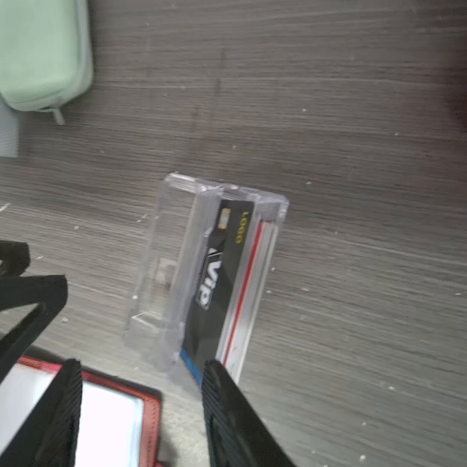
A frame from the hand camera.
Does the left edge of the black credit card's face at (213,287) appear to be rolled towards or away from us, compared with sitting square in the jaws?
away
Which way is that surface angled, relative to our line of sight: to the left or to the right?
left
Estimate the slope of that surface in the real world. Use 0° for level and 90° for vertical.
56 deg
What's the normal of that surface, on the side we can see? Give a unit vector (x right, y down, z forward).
x=-0.82, y=-0.23, z=-0.52
